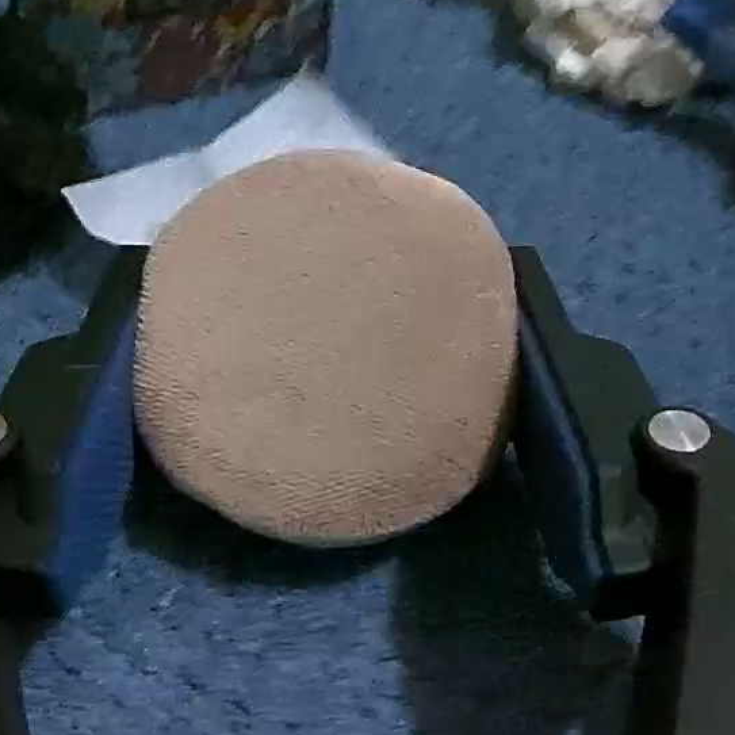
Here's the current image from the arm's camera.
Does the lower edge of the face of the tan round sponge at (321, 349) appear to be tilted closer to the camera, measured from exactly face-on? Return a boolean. True
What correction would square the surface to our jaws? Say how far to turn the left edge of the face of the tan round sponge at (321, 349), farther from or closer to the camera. Turn it 3 degrees closer to the camera
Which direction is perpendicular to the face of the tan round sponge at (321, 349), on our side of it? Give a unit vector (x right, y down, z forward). x=0.02, y=-0.17, z=-0.99
